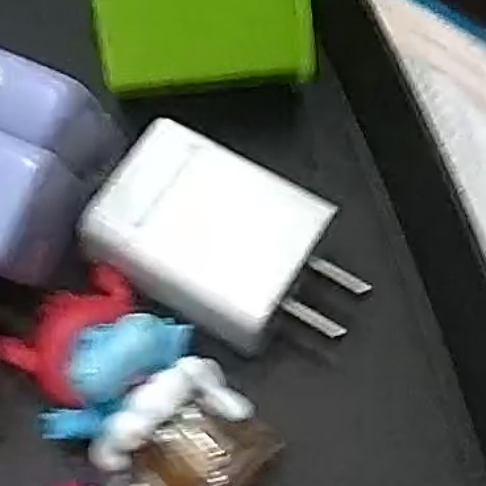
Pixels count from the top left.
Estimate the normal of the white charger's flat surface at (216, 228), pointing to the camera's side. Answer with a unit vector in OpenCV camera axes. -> x=0.08, y=-0.45, z=-0.89
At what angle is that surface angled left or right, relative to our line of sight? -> 3 degrees right.
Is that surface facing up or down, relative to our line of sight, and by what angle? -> 28 degrees up.
